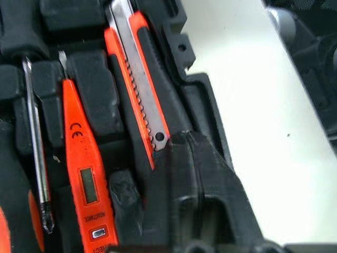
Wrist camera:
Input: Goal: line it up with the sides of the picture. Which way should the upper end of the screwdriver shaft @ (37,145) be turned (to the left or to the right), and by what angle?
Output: turn it to the right by 8°
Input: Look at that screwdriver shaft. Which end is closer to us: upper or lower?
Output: the lower end
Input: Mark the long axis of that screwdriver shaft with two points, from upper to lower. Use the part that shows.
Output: (25,57) and (49,233)
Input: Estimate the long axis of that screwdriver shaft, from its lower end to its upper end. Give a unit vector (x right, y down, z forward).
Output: [-0.22, -0.97, 0.13]
